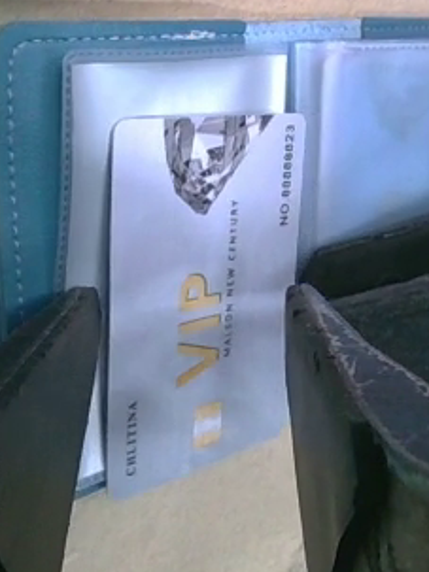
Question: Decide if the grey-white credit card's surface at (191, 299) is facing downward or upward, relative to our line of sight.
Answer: down

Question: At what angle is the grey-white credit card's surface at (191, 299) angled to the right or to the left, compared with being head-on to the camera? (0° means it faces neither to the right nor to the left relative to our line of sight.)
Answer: right by 36 degrees

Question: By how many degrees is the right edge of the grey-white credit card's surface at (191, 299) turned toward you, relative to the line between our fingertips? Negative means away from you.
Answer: -35

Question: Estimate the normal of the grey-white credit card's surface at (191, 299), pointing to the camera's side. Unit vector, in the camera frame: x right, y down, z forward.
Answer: x=0.57, y=0.34, z=-0.75

